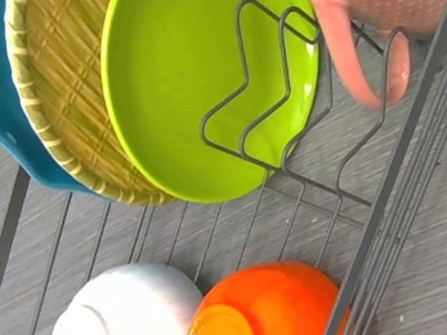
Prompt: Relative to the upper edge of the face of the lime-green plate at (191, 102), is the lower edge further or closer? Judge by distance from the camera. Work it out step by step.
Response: Normal (right, down, forward): (0.63, 0.22, -0.74)
Result: further

